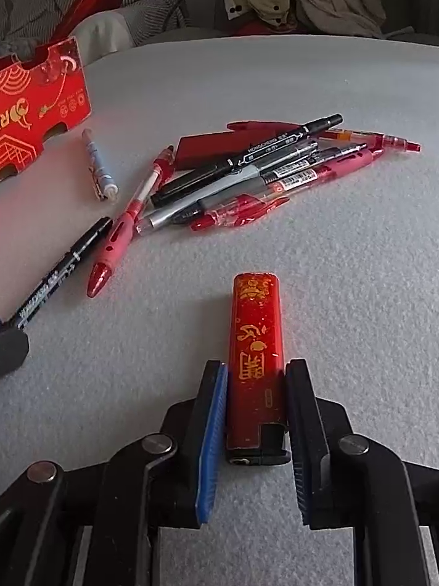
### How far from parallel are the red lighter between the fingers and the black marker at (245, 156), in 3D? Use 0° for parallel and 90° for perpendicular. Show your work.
Ends: lower (256, 464); upper (258, 273)
Axis, upper to lower (right, down, forward): (-0.08, 0.71, -0.70)
Other ends: right (342, 116); left (151, 202)
Other axis, left to right: (0.85, -0.50, 0.17)
Result: 57 degrees

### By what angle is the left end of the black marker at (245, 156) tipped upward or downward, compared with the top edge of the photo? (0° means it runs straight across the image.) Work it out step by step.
Ends: left (151, 202); right (342, 116)
Result: down by 24 degrees

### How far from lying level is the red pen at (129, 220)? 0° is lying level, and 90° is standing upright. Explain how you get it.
Ends: upper (174, 147); lower (88, 296)
Axis, lower to upper (right, down, forward): (0.17, -0.73, 0.67)
Up: (-0.12, -0.67, -0.73)
Result: 1 degree

